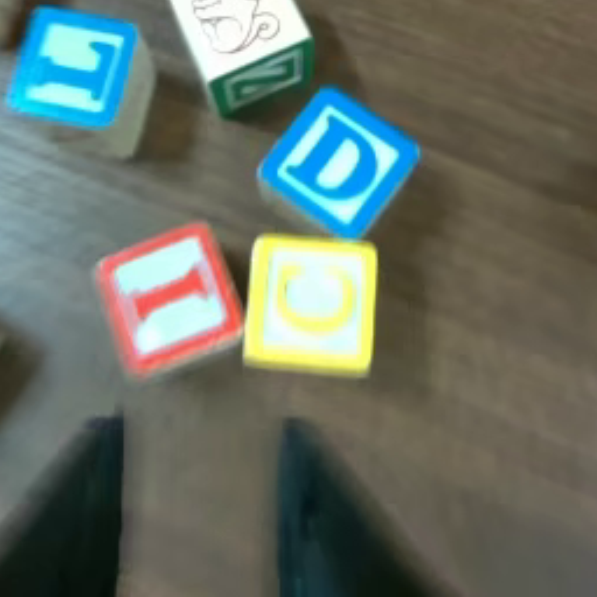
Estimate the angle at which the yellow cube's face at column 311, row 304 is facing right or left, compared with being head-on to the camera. Right by 2°
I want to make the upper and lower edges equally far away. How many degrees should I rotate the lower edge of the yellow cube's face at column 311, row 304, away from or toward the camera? Turn it away from the camera by 3°
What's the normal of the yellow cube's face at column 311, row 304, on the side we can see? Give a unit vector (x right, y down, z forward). (0.01, -0.05, -1.00)
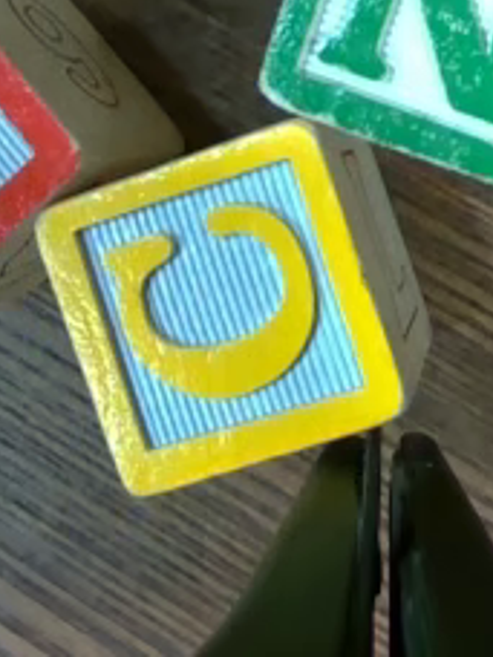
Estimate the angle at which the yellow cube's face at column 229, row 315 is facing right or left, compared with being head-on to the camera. Left by 17°
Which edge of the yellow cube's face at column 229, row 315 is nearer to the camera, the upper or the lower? The upper edge
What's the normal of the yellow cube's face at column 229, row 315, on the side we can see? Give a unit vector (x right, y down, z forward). (-0.26, 0.21, -0.94)
